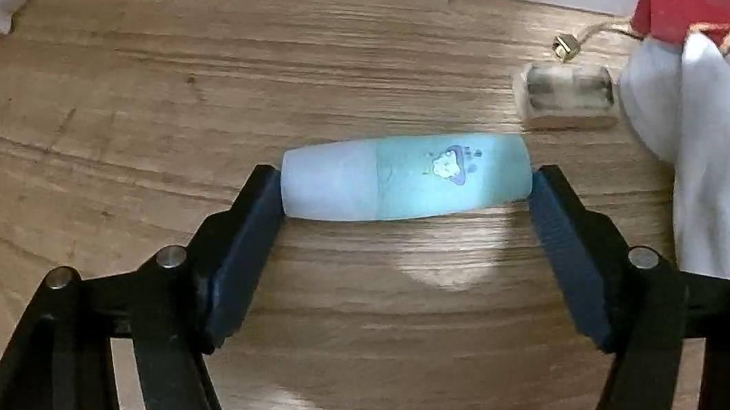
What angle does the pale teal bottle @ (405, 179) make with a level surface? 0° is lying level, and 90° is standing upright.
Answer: 5 deg.
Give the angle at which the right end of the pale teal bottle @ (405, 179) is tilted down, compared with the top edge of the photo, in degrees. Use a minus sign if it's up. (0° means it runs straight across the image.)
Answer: -4
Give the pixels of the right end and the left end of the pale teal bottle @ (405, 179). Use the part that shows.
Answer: (531, 166) and (280, 185)
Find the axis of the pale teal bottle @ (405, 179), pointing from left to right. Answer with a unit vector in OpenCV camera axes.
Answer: [1.00, -0.07, -0.05]
